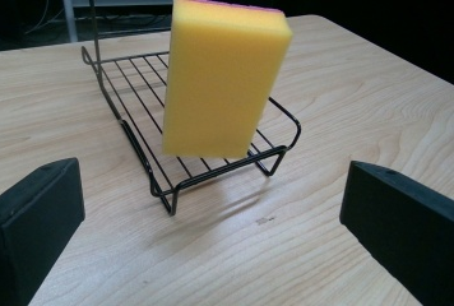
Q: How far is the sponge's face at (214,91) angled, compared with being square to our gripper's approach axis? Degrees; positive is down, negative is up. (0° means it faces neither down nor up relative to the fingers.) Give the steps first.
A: Normal (right, down, forward): x=0.17, y=0.72, z=-0.68
Fingers: x=-0.15, y=-0.30, z=0.94
Result: 28
